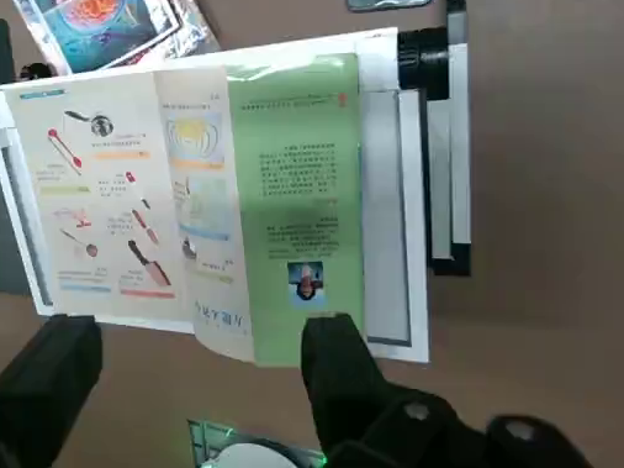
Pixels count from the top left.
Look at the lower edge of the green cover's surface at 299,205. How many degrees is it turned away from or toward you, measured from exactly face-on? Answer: Away by 18 deg
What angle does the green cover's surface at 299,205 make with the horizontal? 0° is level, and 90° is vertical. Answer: 15 deg
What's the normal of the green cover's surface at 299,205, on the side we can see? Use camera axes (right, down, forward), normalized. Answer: [0.01, 0.36, -0.93]
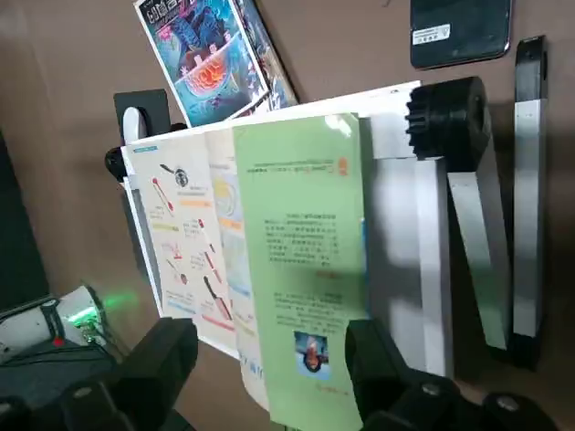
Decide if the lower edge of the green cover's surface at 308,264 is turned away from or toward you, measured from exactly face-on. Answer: Away
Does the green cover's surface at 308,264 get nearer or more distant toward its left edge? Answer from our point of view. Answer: More distant
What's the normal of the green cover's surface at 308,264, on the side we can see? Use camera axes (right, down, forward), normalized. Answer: [-0.47, 0.25, -0.85]
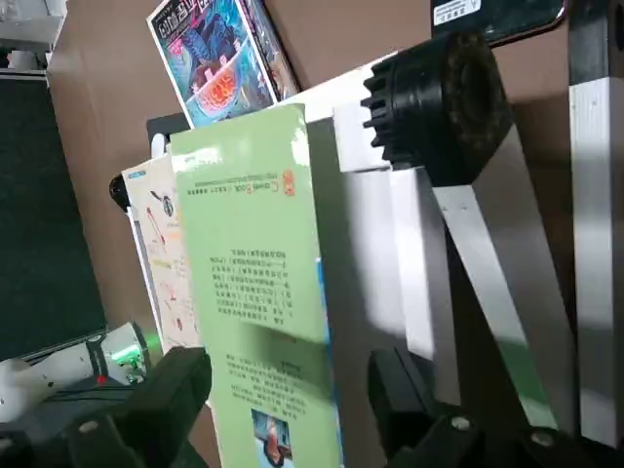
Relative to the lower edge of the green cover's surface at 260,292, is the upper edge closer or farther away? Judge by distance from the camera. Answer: Closer
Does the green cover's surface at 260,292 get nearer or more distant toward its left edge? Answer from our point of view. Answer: More distant
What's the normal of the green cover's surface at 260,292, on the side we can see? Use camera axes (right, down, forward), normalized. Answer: [-0.58, 0.20, -0.79]
